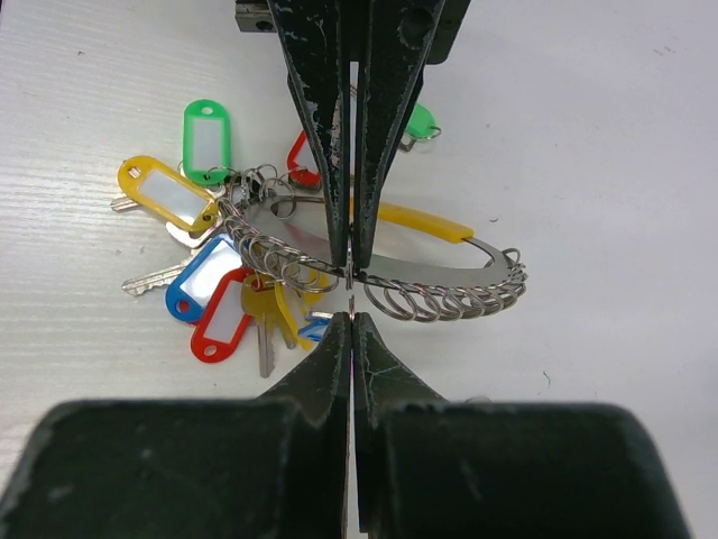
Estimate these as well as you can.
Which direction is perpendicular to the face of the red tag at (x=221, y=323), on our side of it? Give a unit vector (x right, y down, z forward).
x=0.49, y=0.14, z=-0.86
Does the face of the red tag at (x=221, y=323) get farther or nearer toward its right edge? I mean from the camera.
Farther
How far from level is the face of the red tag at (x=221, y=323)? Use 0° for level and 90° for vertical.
20 degrees
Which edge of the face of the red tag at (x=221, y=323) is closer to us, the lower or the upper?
The upper edge
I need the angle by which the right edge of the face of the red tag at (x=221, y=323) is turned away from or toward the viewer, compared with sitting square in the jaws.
29 degrees away from the viewer
